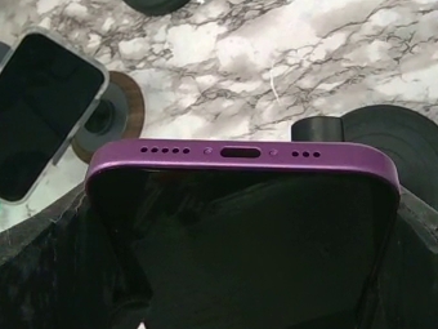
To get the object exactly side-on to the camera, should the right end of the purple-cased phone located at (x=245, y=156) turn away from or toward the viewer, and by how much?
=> turn it 1 degree away from the viewer
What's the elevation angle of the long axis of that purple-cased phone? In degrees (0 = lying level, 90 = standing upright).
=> 27 degrees
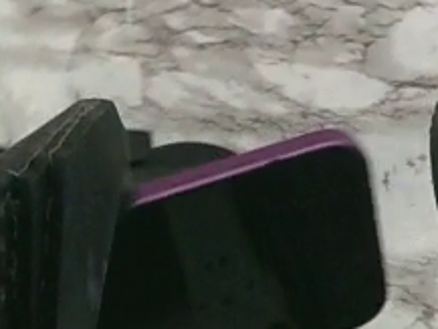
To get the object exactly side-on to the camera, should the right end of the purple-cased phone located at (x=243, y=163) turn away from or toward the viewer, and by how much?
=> turn it 4 degrees toward the viewer
